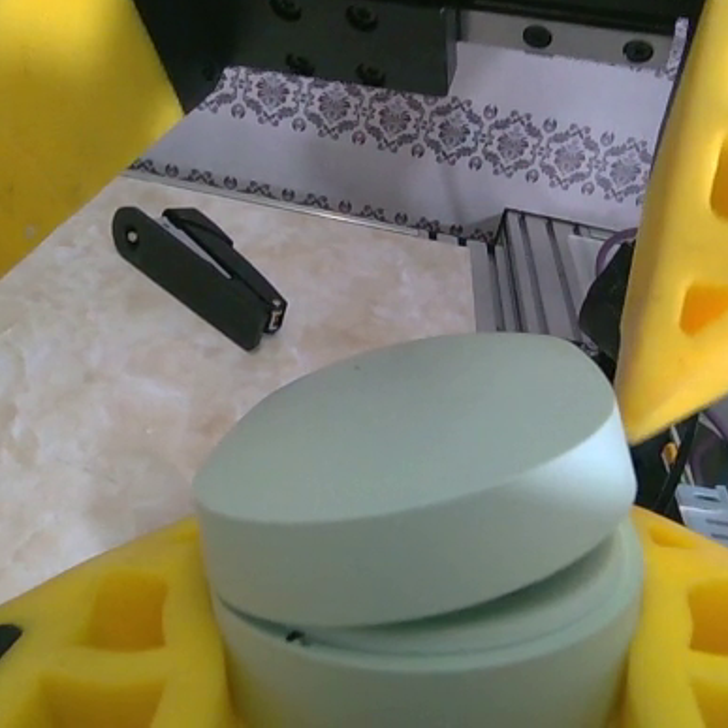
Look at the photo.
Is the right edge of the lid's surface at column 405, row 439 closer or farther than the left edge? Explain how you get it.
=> Normal (right, down, forward): [-0.22, -0.93, -0.30]
Result: closer
